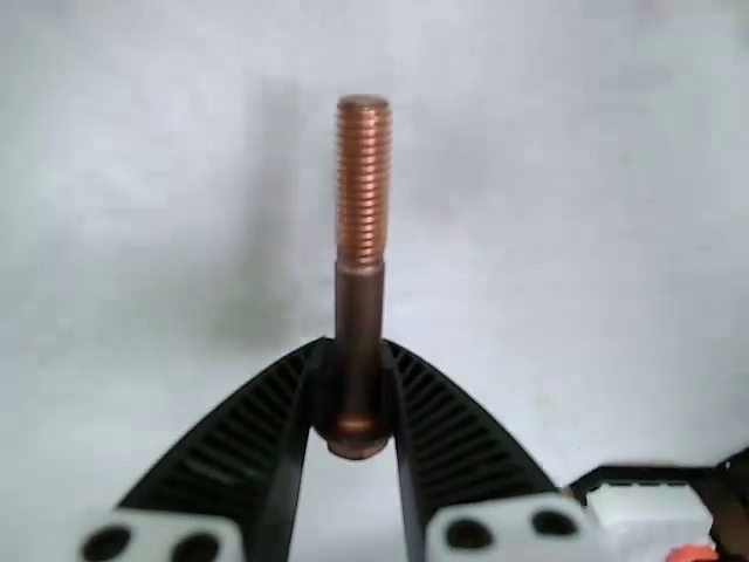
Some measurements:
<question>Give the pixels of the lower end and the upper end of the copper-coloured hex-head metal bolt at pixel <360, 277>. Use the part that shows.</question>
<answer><356, 459> and <364, 95></answer>
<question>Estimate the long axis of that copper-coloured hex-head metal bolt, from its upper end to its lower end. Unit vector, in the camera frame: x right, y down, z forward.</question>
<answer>x=-0.03, y=0.89, z=0.45</answer>
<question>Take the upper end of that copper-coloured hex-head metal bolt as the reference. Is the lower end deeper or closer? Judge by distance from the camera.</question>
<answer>deeper</answer>
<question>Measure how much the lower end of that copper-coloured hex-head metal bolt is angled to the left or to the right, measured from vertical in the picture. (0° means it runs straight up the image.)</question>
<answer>to the left by 1 deg</answer>
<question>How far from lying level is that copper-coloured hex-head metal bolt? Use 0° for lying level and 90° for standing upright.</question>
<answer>11 deg</answer>
